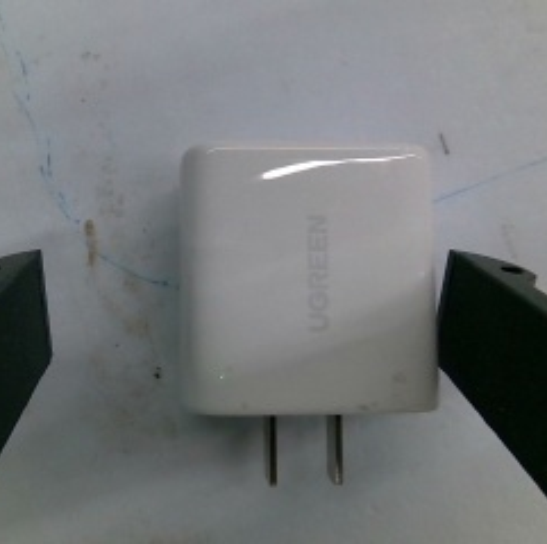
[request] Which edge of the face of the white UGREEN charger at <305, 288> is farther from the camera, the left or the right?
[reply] the right edge
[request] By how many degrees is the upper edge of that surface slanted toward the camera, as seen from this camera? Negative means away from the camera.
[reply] -1
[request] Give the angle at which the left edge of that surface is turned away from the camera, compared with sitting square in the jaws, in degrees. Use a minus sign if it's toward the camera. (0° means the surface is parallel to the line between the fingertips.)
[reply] -1
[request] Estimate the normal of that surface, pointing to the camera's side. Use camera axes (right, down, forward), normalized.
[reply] [0.17, -0.05, -0.98]
